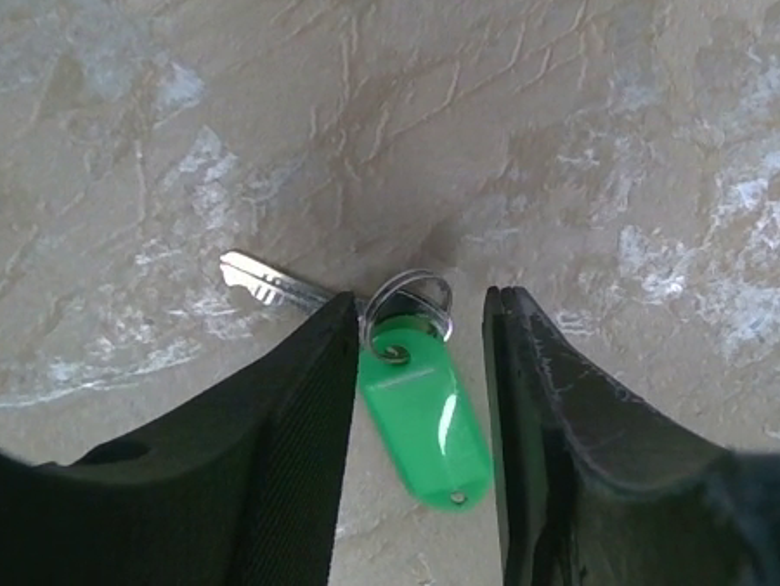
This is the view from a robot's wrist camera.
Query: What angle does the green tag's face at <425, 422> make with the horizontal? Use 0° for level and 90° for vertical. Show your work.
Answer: Normal (right, down, forward): (0.02, 0.35, -0.93)
Up: (0.06, 0.32, -0.95)
Result: 3 degrees
